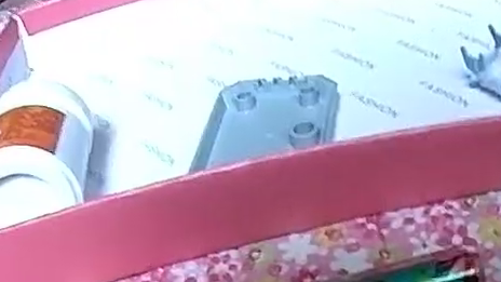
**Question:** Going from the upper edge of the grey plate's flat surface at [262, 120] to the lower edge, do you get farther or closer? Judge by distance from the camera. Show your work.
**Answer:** Normal (right, down, forward): [-0.17, -0.75, -0.64]
Result: Closer

